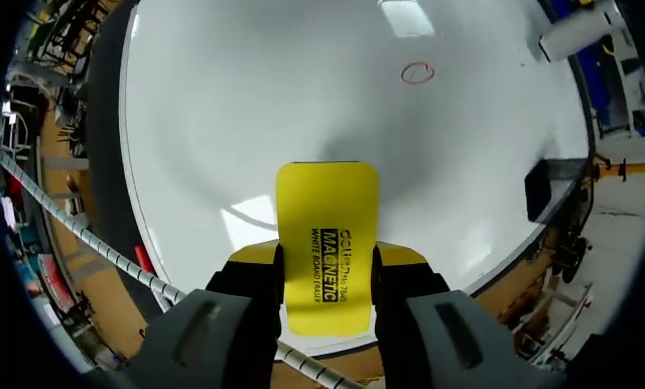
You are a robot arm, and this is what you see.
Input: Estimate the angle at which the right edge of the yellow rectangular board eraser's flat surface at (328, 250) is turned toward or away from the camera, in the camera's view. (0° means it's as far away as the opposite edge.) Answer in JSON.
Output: {"direction": "none", "degrees": 0}
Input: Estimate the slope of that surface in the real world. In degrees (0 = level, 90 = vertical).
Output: 3°
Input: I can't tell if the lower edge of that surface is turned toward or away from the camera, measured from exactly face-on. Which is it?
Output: away
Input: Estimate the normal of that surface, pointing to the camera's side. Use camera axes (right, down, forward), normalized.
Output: (-0.02, 0.10, -1.00)
